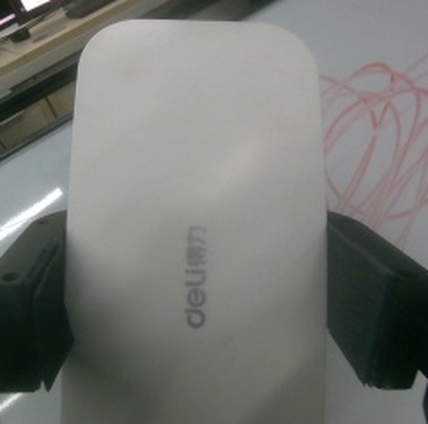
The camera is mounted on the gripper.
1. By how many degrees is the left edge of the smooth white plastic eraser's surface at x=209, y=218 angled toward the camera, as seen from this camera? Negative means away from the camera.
7
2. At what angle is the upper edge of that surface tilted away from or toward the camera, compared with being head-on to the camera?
away by 5 deg
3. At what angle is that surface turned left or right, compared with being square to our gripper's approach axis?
left by 1 deg
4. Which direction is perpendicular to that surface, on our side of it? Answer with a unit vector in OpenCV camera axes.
[0.14, -0.10, -0.98]
